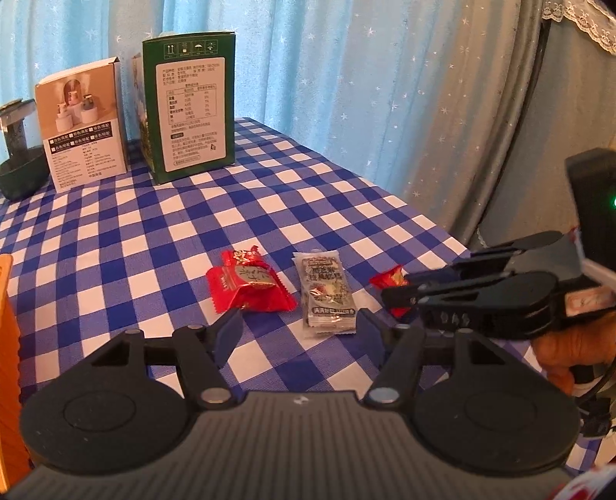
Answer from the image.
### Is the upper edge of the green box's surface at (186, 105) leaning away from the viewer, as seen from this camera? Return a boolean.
False

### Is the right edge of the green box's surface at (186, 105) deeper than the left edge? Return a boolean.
True

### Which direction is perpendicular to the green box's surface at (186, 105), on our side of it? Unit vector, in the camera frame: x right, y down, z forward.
x=0.61, y=0.56, z=-0.56

